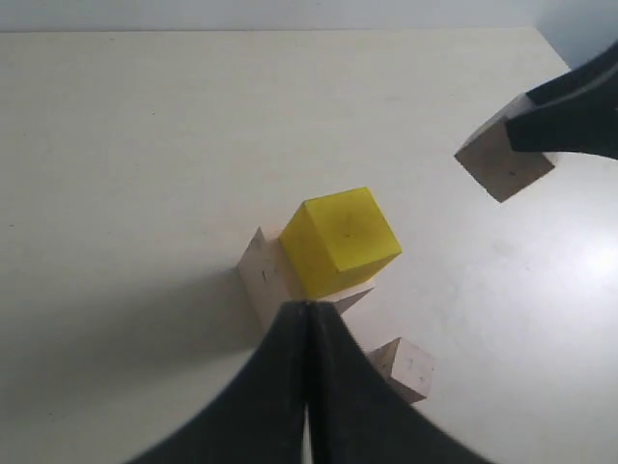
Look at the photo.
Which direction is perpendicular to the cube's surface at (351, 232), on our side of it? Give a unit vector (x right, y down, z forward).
[0.37, -0.47, -0.80]
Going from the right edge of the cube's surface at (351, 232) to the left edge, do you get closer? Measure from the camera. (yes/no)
yes
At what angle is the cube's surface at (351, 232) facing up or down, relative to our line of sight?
32° up
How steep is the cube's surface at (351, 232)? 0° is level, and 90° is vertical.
1°
